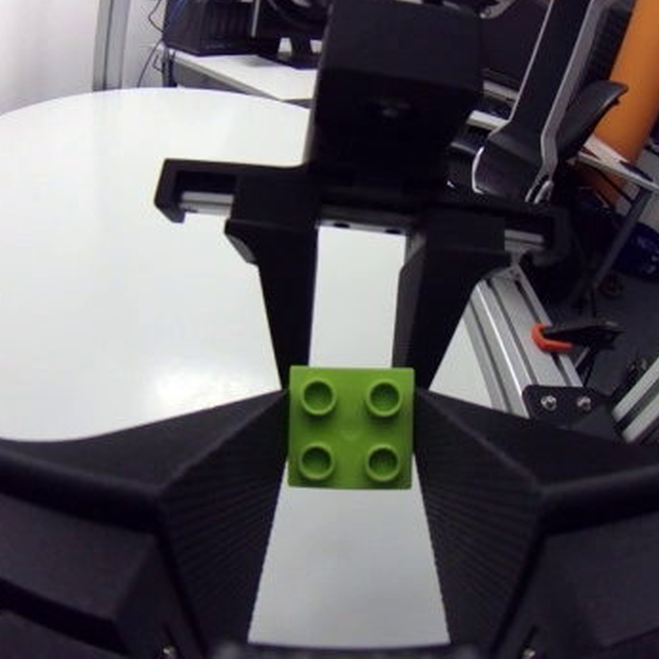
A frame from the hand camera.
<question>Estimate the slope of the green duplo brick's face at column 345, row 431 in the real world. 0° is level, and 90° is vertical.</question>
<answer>38 degrees</answer>
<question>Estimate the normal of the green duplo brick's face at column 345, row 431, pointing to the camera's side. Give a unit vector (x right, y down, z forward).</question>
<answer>(-0.03, -0.17, -0.99)</answer>
